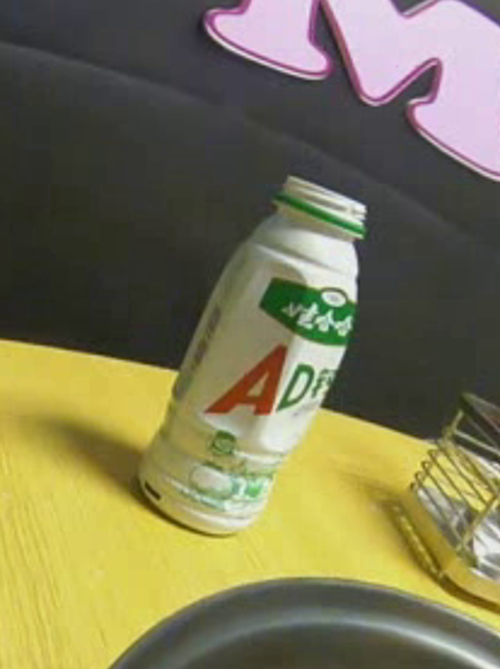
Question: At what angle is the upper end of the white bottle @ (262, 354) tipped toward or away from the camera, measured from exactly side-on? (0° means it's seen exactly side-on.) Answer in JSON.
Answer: {"direction": "toward", "degrees": 10}

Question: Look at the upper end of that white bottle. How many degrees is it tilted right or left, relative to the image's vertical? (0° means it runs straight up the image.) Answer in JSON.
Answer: {"direction": "right", "degrees": 23}

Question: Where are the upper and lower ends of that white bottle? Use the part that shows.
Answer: (324, 187) and (183, 522)

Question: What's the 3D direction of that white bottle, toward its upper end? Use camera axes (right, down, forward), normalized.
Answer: (0.38, -0.91, -0.14)

